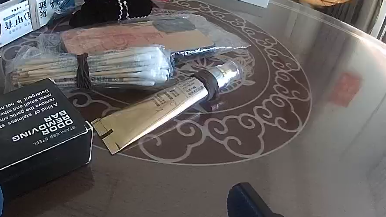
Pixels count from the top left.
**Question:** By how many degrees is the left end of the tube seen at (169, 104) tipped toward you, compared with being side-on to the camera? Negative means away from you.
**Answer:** 26

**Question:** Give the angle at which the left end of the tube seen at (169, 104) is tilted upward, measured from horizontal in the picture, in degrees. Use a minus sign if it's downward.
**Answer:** -28

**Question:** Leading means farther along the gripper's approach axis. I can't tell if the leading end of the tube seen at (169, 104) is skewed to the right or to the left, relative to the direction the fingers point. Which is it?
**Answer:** right

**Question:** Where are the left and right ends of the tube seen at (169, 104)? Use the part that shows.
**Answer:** (99, 140) and (238, 66)

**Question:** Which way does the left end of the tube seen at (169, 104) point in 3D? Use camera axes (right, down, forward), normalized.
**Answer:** x=-0.77, y=0.43, z=-0.46

